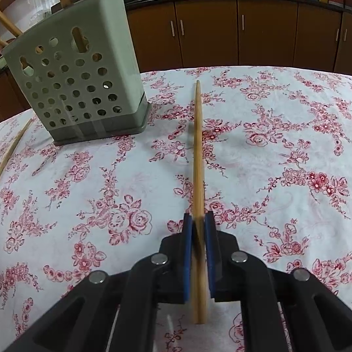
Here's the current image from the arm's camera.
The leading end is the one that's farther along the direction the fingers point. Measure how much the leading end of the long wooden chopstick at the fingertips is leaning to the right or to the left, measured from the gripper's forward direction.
0 degrees
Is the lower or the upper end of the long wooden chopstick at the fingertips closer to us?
lower
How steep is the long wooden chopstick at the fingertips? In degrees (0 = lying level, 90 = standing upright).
0 degrees
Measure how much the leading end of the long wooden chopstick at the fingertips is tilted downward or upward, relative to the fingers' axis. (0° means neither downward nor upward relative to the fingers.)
up by 35 degrees
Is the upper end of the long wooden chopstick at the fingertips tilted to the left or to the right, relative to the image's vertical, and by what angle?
left by 1 degree
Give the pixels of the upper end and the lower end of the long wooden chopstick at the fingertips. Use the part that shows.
(197, 80) and (200, 323)
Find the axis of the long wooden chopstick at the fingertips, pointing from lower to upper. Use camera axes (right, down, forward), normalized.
[0.06, -0.78, 0.62]
